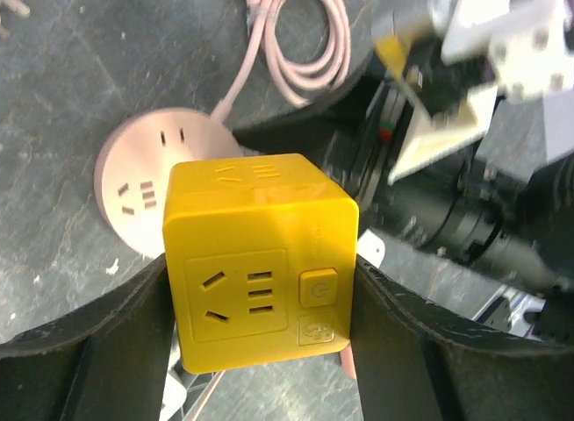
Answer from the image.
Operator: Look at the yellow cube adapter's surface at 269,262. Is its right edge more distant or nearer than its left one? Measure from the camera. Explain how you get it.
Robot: Normal (right, down, forward): [0.24, 0.35, -0.91]
Result: More distant
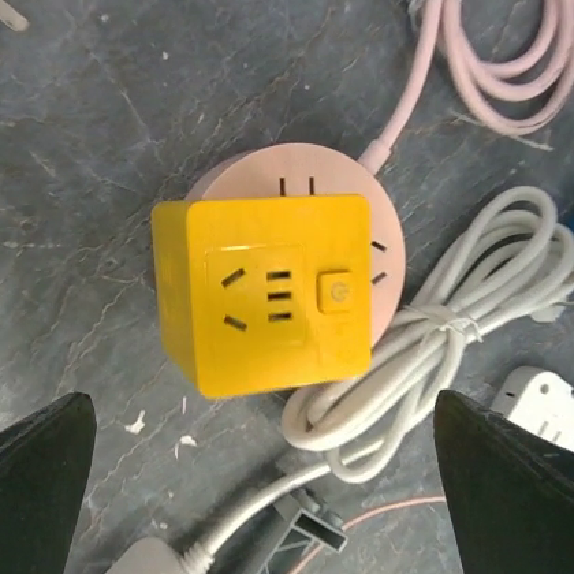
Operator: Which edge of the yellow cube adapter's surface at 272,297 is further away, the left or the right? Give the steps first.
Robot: Normal (right, down, forward): [0.35, 0.11, -0.93]
Result: The right edge
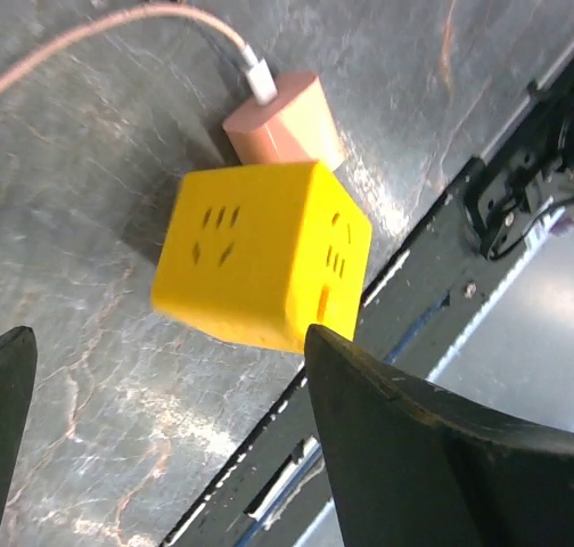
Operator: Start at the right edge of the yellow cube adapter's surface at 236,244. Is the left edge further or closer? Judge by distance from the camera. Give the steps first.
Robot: Normal (right, down, forward): [-0.43, -0.29, -0.85]
Result: Further
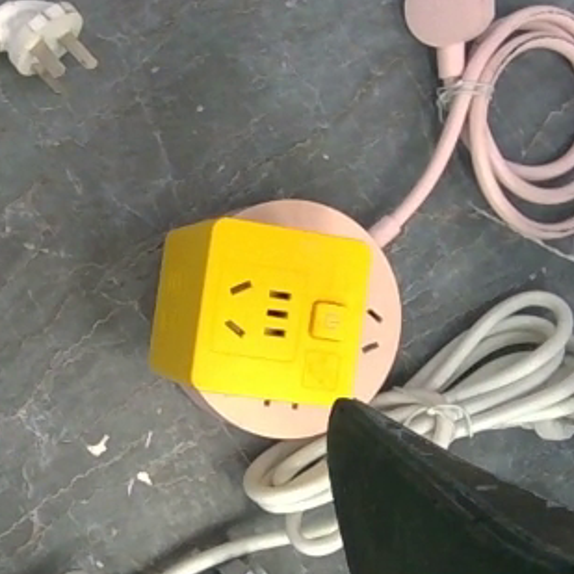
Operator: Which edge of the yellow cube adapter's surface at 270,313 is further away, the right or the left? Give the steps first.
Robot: Normal (right, down, forward): [0.39, -0.02, -0.92]
Result: The right edge
